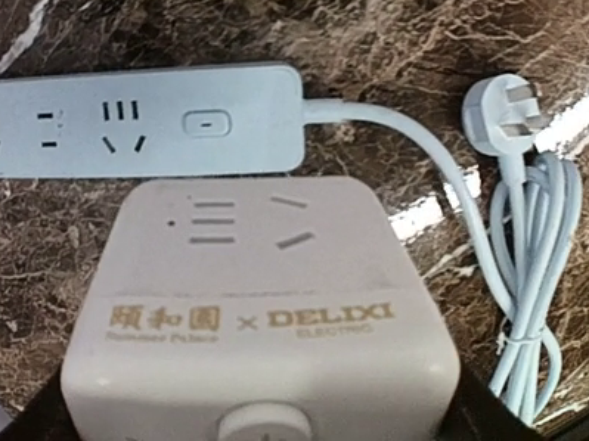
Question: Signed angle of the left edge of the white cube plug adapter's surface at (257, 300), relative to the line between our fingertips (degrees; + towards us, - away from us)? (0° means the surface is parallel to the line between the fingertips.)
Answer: 2

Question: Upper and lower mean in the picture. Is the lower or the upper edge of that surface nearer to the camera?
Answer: the lower edge

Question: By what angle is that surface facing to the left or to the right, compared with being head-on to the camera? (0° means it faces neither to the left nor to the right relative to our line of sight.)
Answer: 1 degree to the right

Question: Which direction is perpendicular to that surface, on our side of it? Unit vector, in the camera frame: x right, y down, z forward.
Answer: x=0.04, y=-0.86, z=-0.50

